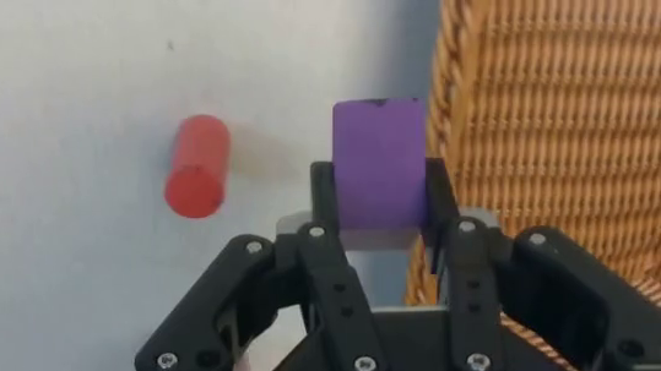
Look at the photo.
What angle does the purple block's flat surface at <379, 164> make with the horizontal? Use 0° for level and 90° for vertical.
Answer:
38 degrees
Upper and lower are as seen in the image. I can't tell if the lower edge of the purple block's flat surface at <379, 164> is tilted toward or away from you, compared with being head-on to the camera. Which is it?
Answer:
toward
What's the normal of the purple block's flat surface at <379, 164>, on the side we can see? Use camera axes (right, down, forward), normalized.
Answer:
(-0.01, -0.15, -0.99)
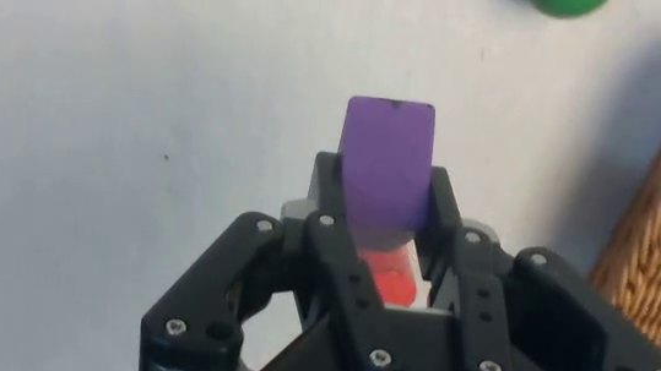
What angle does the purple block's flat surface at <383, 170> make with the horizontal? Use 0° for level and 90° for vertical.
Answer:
43 degrees
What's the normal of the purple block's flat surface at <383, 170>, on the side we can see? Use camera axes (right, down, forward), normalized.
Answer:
(0.06, -0.26, -0.96)
